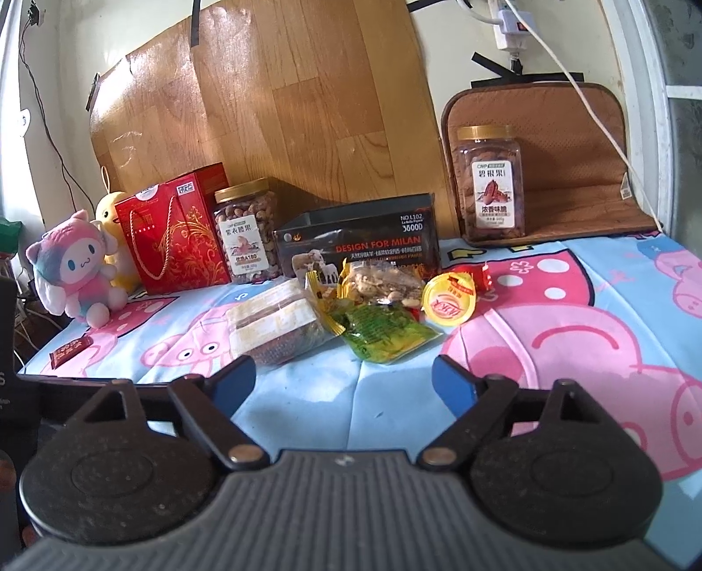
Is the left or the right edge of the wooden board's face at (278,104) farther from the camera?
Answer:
Left
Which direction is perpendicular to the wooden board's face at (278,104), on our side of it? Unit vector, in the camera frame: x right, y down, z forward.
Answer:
x=-0.14, y=0.47, z=-0.87
